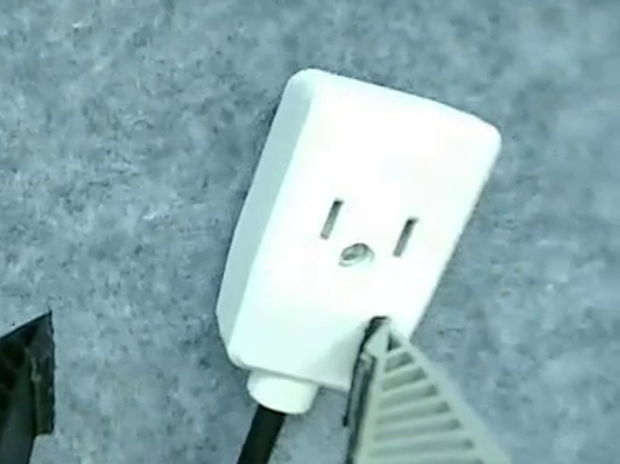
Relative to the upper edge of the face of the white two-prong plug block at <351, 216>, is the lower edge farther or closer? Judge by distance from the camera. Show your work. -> Normal (right, down, forward): x=0.21, y=0.35, z=-0.92
Result: Farther.
